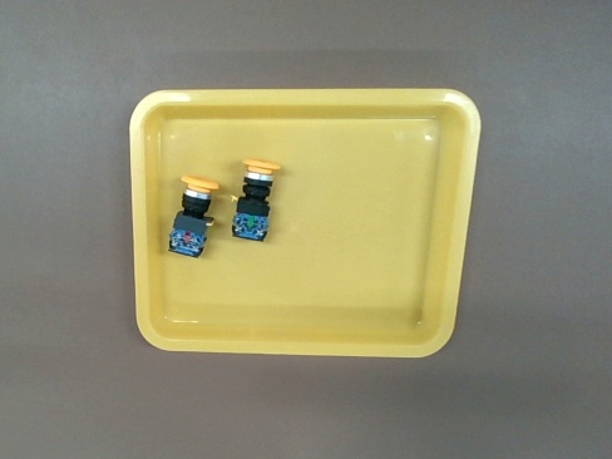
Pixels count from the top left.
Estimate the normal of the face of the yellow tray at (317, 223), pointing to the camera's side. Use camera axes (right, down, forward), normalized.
(0.10, 0.11, -0.99)
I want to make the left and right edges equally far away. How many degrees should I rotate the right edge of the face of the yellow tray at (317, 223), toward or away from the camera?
turn it toward the camera by 7°
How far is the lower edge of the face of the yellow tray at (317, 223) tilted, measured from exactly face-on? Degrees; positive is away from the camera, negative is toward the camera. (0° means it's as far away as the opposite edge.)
6
